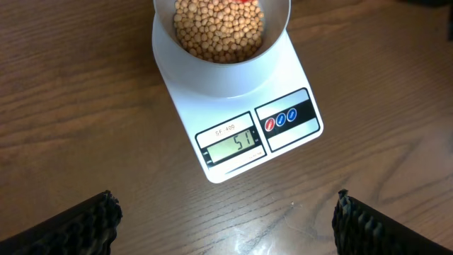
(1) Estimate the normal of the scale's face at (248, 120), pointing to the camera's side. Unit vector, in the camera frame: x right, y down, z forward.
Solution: x=0.16, y=0.04, z=-0.99
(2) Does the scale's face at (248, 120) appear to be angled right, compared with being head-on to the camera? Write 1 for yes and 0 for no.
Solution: 1
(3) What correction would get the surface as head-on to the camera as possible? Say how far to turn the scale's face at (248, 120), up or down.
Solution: turn it 1° up
